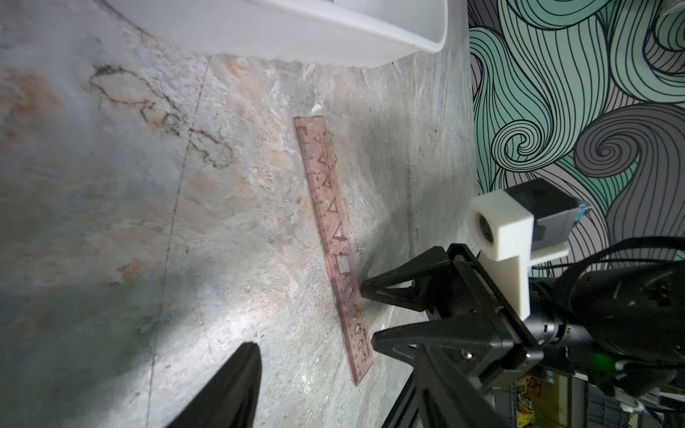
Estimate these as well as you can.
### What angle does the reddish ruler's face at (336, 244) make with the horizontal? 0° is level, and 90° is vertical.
0 degrees.

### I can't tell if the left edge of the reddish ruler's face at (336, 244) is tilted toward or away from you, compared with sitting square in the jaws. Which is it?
Toward.

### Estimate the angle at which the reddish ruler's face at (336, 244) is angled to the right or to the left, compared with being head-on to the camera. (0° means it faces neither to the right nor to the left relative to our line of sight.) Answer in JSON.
{"direction": "right", "degrees": 49}

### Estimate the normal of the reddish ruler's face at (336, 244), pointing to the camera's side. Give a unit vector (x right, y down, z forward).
x=0.77, y=-0.02, z=-0.64

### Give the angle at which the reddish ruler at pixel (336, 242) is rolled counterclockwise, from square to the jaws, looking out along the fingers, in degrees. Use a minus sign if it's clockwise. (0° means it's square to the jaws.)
13

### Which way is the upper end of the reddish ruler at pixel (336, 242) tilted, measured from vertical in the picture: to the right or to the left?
Left.

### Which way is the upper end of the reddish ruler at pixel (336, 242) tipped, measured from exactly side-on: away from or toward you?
Toward.

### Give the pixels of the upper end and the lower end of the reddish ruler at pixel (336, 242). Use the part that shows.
(308, 115) and (367, 382)

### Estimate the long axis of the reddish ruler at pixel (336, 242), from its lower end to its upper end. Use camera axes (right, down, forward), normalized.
x=-0.21, y=-0.95, z=-0.23

